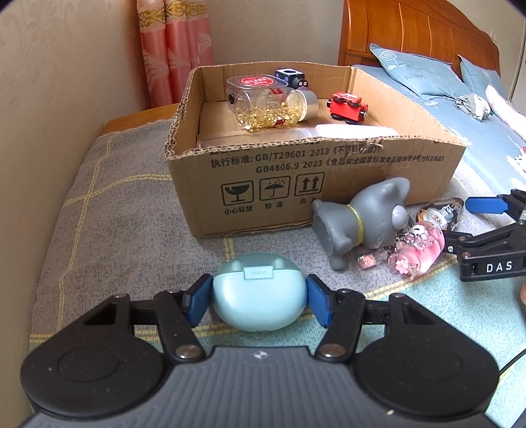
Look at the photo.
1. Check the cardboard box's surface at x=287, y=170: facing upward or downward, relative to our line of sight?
Downward.
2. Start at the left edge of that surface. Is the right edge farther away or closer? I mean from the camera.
Farther away.
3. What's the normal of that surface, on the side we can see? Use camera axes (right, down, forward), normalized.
x=0.20, y=0.72, z=-0.67
